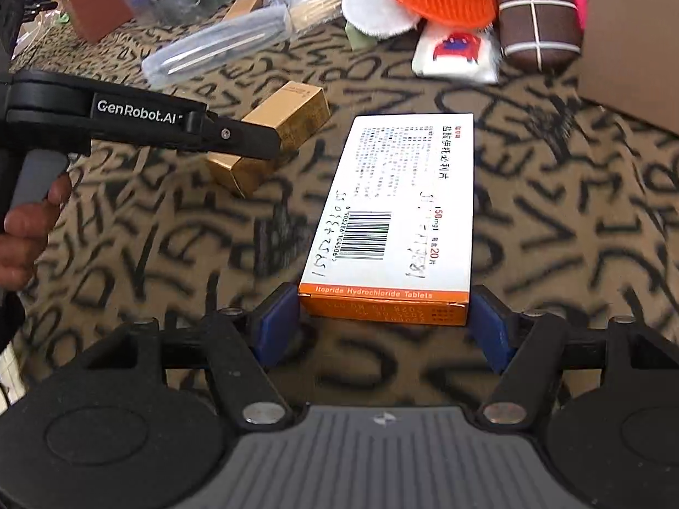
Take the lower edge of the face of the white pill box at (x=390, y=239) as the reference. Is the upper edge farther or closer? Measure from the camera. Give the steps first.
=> Normal (right, down, forward): [-0.22, -0.59, -0.77]
Result: Farther.
